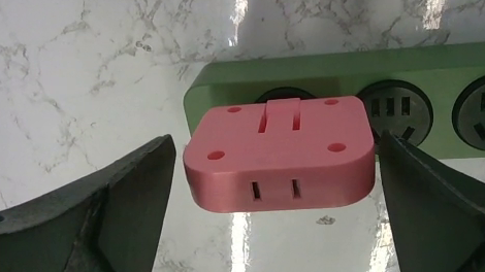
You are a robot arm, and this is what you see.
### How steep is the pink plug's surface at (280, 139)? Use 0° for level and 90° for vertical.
90 deg.

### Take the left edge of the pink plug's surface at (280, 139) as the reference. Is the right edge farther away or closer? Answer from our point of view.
Closer.

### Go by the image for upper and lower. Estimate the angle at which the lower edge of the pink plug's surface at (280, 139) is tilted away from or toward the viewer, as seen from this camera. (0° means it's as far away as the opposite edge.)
60 deg toward the viewer.

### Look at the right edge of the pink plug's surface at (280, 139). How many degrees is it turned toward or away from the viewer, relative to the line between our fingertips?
6 deg toward the viewer.

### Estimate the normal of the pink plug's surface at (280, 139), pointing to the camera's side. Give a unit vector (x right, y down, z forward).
(-0.16, -0.87, -0.48)

